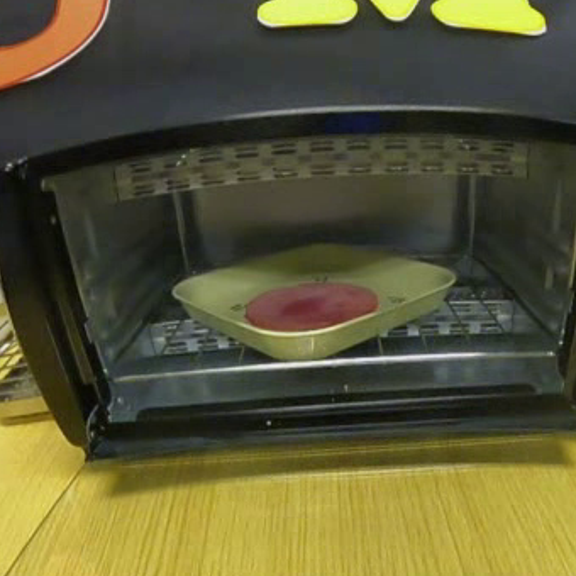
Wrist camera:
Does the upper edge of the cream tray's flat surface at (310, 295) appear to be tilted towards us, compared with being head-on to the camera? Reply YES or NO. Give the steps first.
Normal (right, down, forward): (-0.11, -0.91, -0.41)
Result: NO
